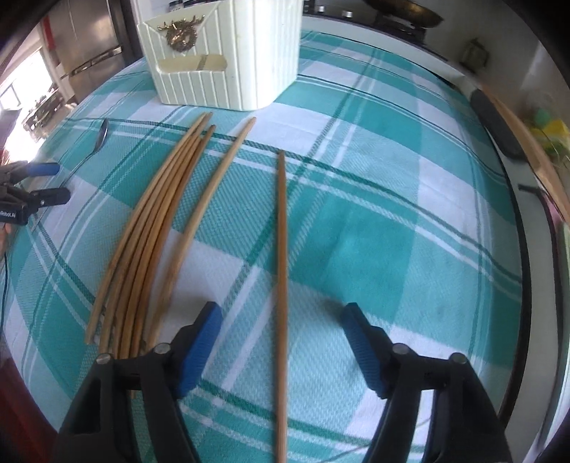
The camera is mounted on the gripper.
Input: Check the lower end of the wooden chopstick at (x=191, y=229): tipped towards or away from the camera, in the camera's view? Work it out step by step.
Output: Ends: lower (x=148, y=349); upper (x=253, y=117)
Axis, upper to lower (right, down, forward): x=-0.26, y=0.87, z=-0.43
Result: towards the camera
